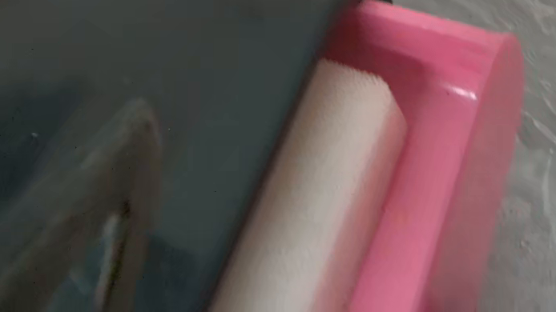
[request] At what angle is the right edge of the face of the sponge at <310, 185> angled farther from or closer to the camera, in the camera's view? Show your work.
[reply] Normal (right, down, forward): x=-0.11, y=-0.27, z=-0.96
Result: 4° closer.
